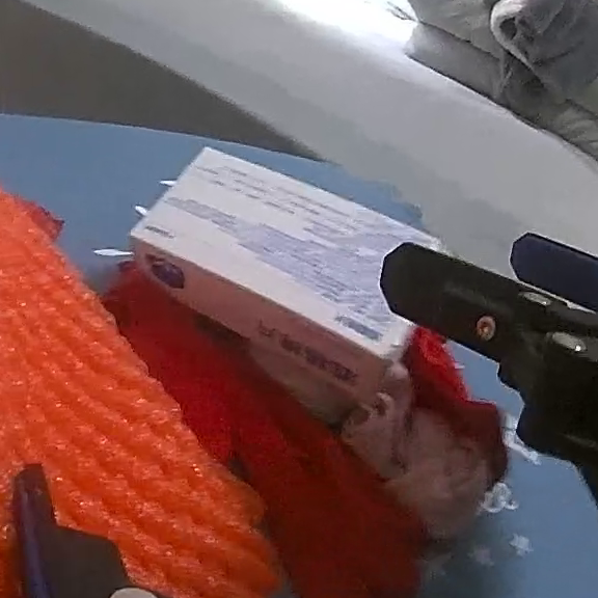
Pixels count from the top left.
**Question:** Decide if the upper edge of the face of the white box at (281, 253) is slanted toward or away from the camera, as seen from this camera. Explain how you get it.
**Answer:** Normal (right, down, forward): [0.04, -0.62, -0.78]
Result: Away from the camera.

